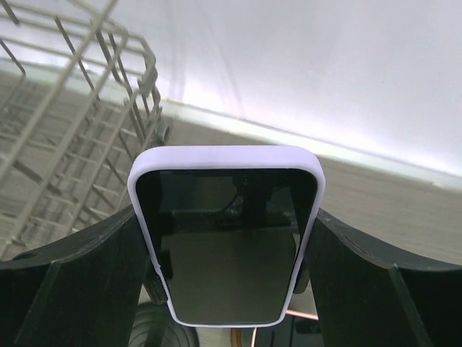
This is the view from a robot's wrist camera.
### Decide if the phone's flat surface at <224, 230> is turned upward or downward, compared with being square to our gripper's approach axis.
up

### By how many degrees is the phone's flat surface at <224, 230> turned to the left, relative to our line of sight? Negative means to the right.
1

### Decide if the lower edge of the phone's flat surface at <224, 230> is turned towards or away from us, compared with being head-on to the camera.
away

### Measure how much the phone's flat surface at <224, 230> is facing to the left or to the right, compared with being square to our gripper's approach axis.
1 deg right

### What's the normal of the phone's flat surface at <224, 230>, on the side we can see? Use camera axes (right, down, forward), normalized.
x=0.01, y=0.60, z=-0.80

